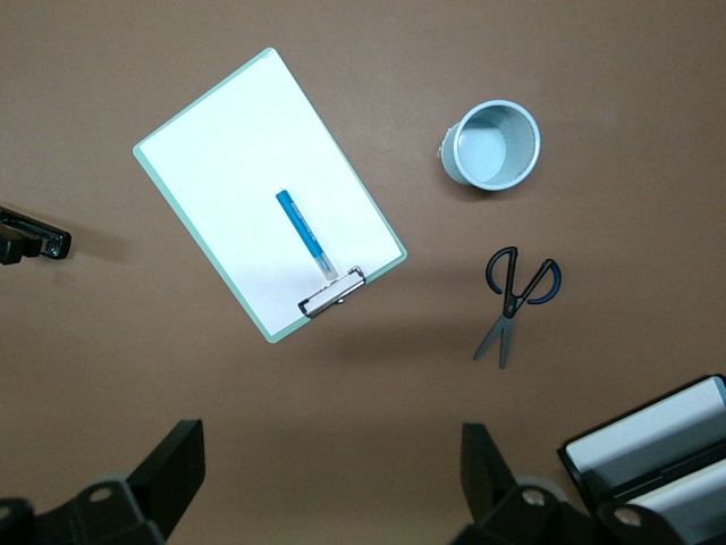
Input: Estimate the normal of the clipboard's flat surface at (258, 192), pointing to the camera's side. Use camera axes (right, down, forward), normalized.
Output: x=-0.04, y=0.17, z=-0.99
